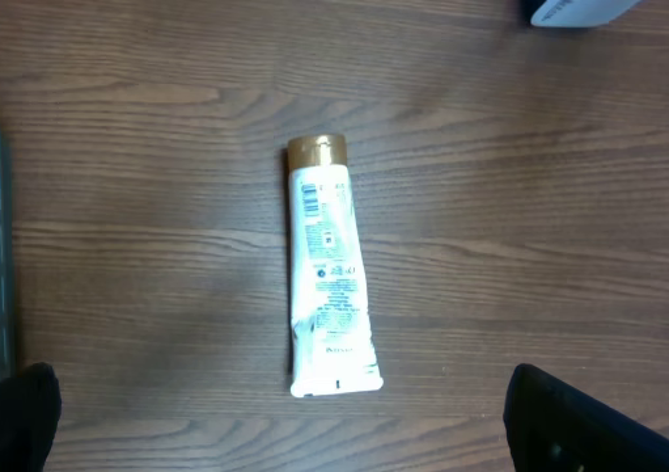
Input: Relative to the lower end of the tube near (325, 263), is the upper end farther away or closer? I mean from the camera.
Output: closer
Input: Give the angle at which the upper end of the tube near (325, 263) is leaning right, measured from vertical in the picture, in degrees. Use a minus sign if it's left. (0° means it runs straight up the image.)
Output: -4
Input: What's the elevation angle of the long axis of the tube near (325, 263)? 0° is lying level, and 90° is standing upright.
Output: 6 deg
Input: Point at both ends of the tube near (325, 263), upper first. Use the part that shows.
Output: (315, 136) and (334, 395)
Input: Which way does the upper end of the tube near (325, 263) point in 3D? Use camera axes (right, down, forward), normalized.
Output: (-0.07, -0.99, -0.09)
